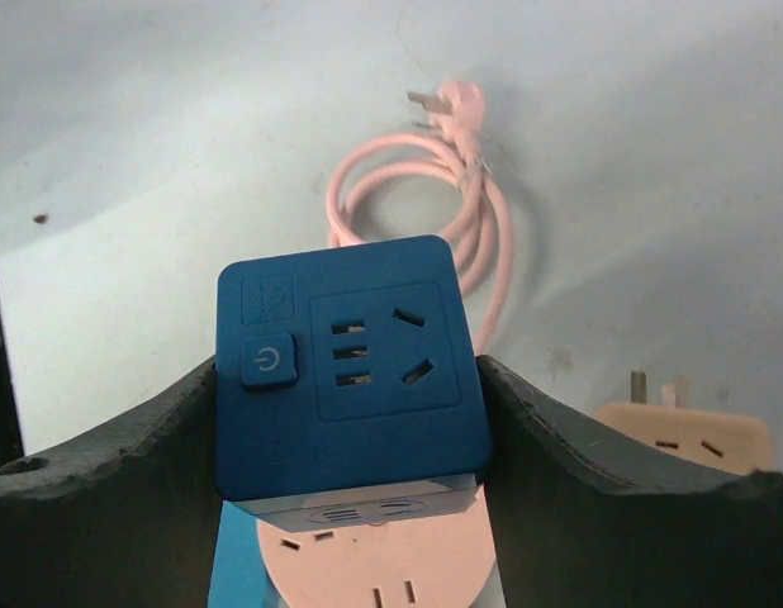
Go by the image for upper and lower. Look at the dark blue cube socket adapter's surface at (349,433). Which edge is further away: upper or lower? Upper.
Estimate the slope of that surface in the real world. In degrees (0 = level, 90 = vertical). 5°.
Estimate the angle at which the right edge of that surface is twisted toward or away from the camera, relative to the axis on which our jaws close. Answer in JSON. {"direction": "toward", "degrees": 5}
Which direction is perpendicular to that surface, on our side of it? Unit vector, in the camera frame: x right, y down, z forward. x=-0.04, y=-0.46, z=-0.89
